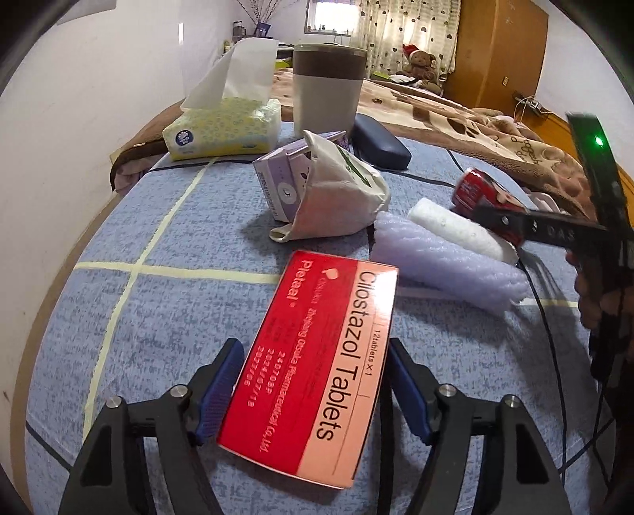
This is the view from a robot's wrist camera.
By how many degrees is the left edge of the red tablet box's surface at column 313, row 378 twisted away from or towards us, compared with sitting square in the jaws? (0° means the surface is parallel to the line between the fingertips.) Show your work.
Normal (right, down, forward): [-0.09, -0.66, -0.75]
Line between the fingertips: [1.00, 0.01, 0.02]
Result: 6 degrees away from us.
